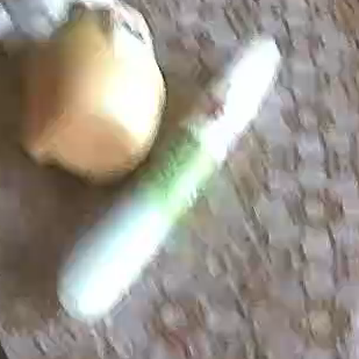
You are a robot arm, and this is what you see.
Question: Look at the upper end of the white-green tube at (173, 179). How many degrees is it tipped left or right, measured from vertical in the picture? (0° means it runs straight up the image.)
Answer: 38° right

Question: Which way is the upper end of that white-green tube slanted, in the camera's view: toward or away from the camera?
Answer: Away

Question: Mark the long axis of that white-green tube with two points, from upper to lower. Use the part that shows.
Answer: (275, 42) and (66, 312)

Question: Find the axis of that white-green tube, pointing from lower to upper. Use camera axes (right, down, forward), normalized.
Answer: (0.51, -0.65, 0.56)

